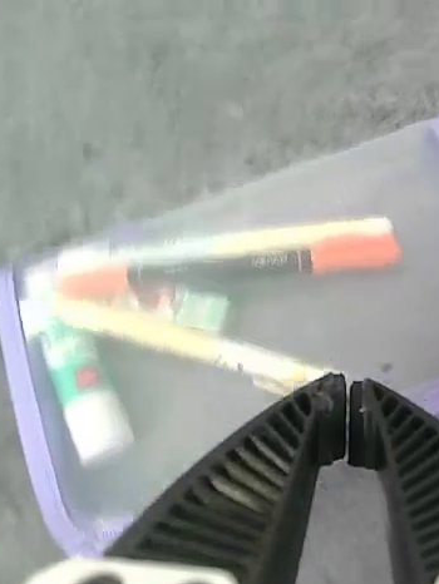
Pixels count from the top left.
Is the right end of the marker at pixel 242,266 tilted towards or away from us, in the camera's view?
Towards.
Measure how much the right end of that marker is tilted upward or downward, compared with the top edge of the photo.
Up by 7°.
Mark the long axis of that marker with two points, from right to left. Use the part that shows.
400,248 and 58,288
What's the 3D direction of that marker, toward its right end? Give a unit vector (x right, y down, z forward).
x=0.98, y=-0.13, z=-0.18
